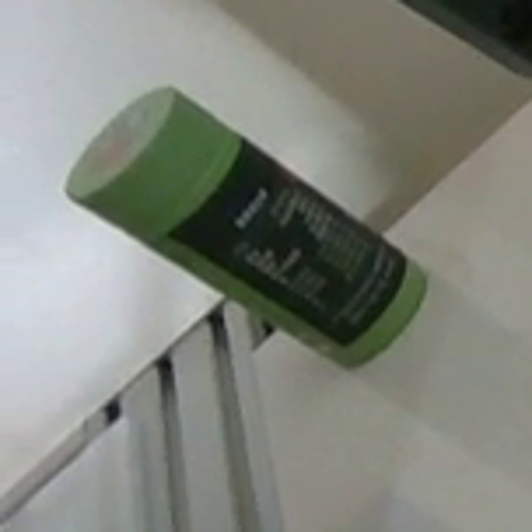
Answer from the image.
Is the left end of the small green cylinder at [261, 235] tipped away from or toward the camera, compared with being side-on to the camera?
toward the camera
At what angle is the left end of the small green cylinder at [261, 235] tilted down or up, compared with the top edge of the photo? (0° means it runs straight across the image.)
35 degrees up
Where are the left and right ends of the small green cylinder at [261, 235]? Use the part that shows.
[105, 128] and [400, 333]
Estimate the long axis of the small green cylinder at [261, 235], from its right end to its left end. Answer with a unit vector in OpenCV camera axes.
(-0.73, -0.57, -0.37)
